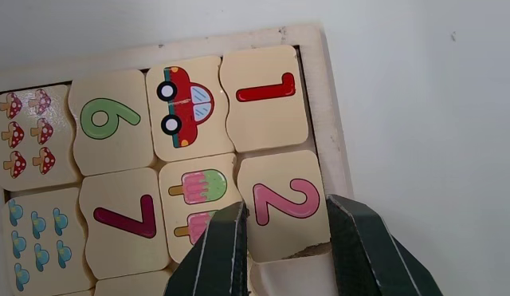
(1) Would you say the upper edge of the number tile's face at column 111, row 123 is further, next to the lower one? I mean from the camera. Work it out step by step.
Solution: Normal (right, down, forward): x=-0.03, y=-0.19, z=-0.98
Result: yes
